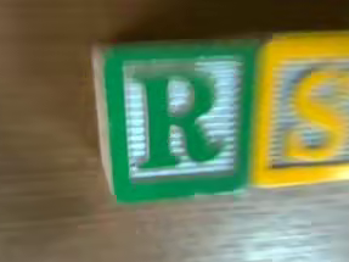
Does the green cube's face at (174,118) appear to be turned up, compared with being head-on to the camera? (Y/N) N
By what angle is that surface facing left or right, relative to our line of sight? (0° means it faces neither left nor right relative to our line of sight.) 13 deg right
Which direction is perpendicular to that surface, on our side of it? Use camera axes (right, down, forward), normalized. (0.22, 0.19, -0.96)
